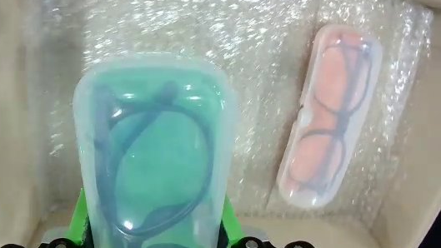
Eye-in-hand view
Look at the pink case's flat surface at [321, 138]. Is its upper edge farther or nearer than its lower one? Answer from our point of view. Nearer.
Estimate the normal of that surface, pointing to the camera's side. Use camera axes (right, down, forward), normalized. (-0.02, 0.34, -0.94)
